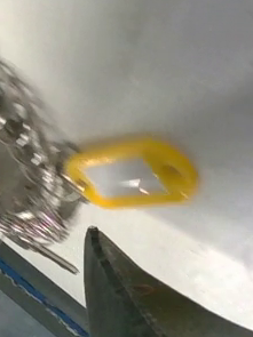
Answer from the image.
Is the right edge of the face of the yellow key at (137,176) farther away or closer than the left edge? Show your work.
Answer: Normal (right, down, forward): [-0.52, 0.64, -0.57]
Result: closer
